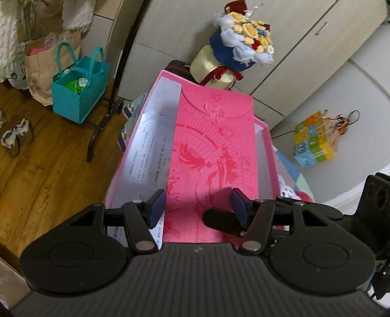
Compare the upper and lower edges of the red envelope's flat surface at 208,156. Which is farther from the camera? upper
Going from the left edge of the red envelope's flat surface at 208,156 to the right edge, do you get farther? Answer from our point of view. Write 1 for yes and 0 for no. 1
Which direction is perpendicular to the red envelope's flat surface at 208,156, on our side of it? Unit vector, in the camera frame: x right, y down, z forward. x=0.16, y=-0.32, z=-0.93
